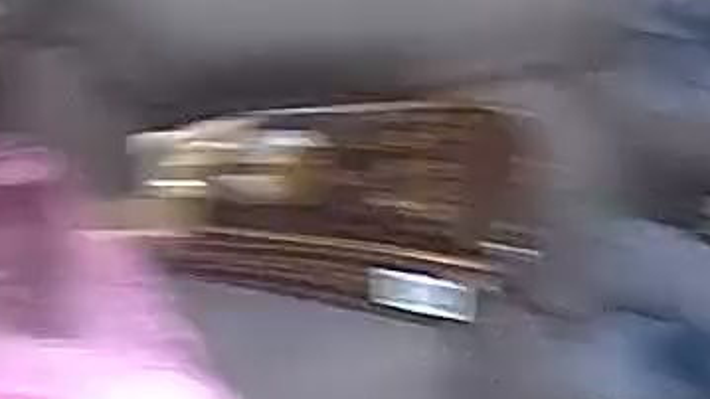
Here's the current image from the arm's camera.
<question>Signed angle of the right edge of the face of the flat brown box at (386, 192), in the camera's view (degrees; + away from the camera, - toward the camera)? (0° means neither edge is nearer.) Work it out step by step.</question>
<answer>Normal (right, down, forward): [-0.08, -0.57, -0.82]
Result: -4</answer>
